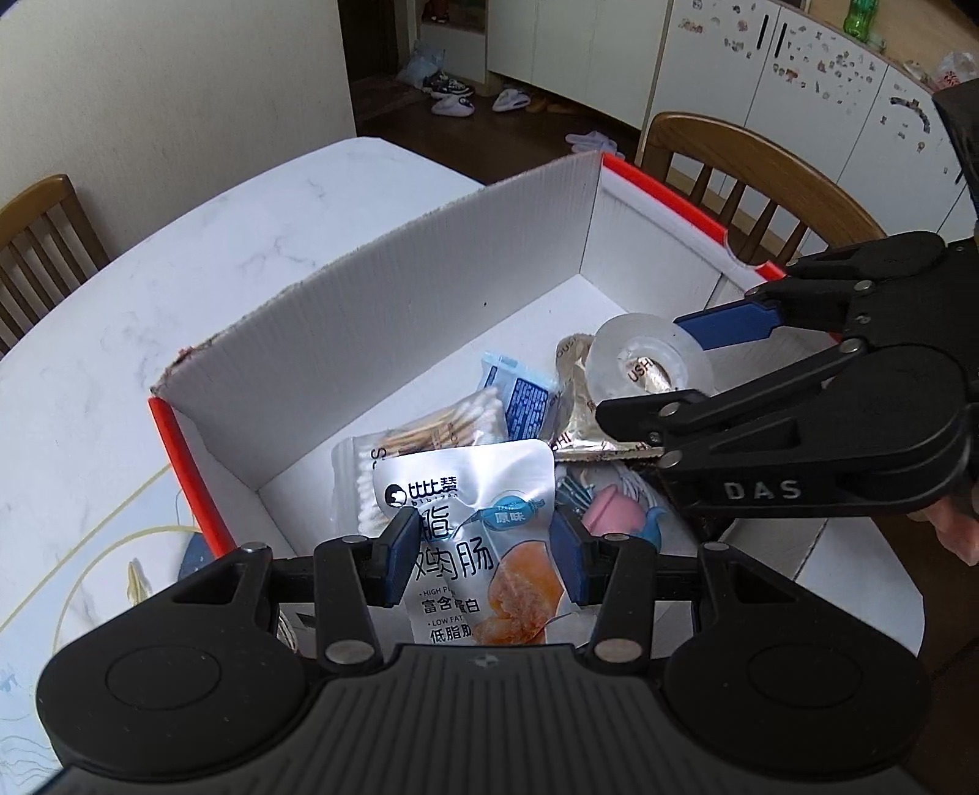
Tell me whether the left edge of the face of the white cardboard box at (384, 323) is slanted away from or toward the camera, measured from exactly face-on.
toward
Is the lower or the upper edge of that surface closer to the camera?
upper
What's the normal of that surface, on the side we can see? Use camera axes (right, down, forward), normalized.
x=0.67, y=0.62, z=-0.42
